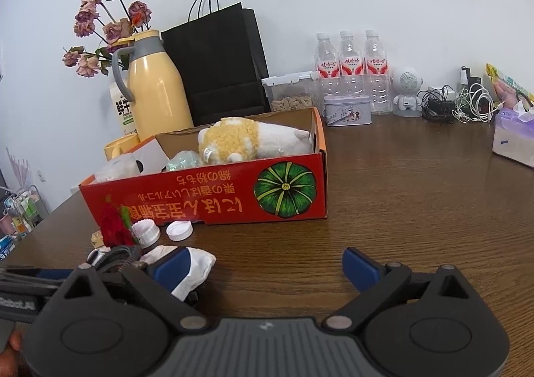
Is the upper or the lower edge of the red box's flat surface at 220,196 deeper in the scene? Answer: The lower edge.
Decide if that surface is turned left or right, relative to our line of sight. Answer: Left.
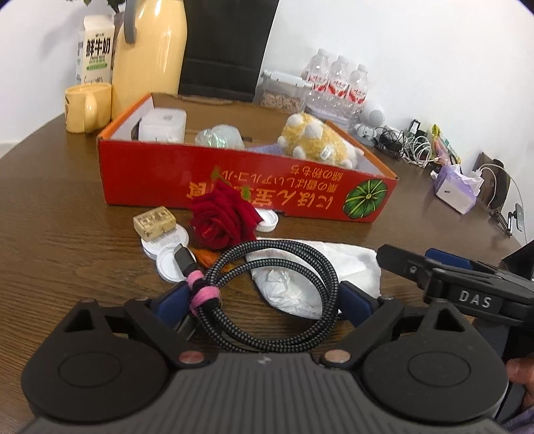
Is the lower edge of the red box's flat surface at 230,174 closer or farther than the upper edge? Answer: Farther.
